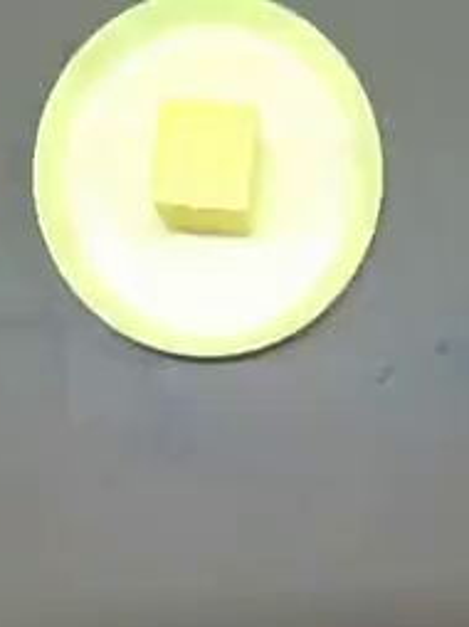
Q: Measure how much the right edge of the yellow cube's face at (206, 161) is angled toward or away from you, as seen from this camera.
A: 4 degrees toward
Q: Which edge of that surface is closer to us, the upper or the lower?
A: lower
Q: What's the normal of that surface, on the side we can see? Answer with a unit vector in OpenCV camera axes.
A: (-0.03, -0.10, -0.99)
